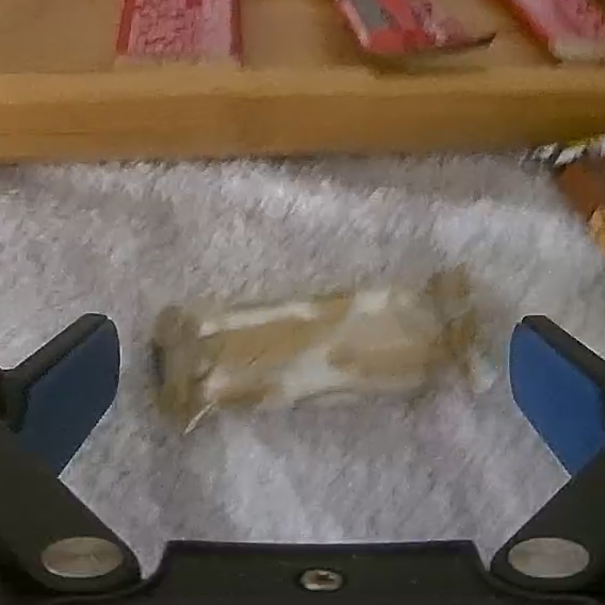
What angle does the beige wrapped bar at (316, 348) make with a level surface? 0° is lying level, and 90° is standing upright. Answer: 4°
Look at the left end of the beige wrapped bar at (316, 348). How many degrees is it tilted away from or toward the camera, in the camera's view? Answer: Toward the camera by 7°
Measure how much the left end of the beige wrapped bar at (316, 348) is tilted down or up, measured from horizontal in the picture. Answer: Down by 8°
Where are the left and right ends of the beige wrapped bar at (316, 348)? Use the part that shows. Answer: (152, 368) and (480, 322)
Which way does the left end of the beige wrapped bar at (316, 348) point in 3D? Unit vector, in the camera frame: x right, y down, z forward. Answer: [-0.99, 0.13, -0.11]
